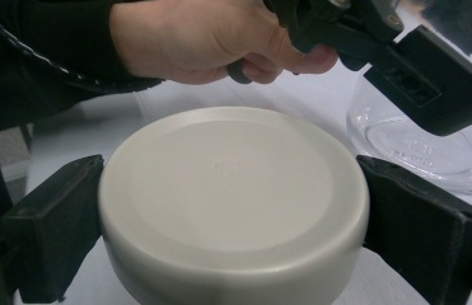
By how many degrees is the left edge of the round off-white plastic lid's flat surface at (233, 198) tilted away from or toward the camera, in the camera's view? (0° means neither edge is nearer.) Toward by 3 degrees
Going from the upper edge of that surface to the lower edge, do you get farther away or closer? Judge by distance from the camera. Closer
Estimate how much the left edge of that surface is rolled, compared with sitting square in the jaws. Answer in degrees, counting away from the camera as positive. 3
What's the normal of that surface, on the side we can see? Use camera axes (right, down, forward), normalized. [0.04, -0.74, -0.68]
